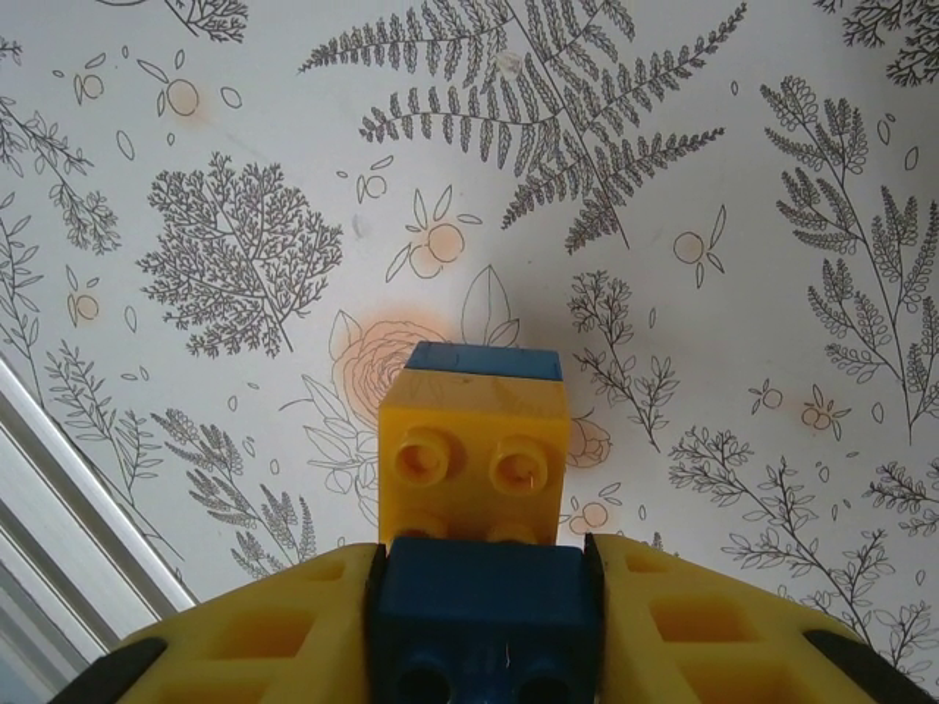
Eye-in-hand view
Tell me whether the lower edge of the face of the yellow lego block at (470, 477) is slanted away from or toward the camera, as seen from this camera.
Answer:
away from the camera
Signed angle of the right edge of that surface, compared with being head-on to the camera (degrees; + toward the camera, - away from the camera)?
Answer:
3
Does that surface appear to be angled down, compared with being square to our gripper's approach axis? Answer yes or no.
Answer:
no
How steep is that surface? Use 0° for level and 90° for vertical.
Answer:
8°
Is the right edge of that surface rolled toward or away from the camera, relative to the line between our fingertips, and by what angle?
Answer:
toward the camera by 2°
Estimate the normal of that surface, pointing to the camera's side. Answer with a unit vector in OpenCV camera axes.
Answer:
(-0.04, 0.18, -0.98)
